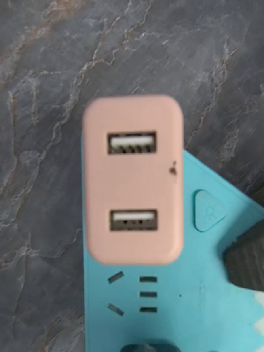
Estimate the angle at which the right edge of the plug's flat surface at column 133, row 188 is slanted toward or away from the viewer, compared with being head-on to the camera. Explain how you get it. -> Normal (right, down, forward): [-0.09, -0.13, -0.99]
Result: 5 degrees toward
